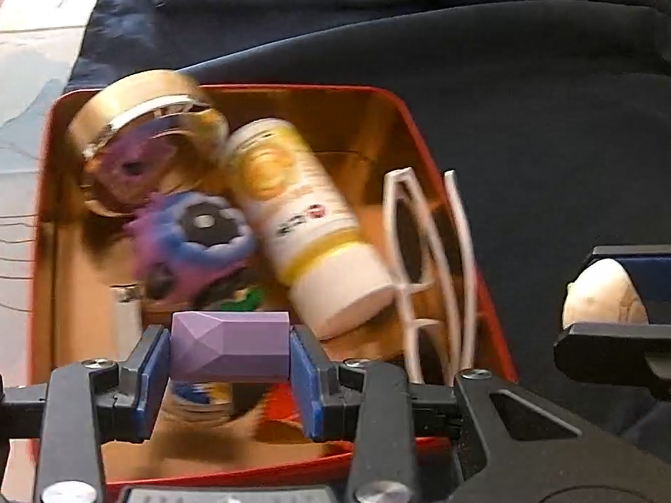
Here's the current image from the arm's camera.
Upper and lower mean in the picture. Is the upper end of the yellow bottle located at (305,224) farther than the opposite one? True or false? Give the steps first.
Ends: upper (250,121); lower (358,328)
Axis, lower to upper (right, down, forward): x=-0.44, y=-0.84, z=0.32
Result: true

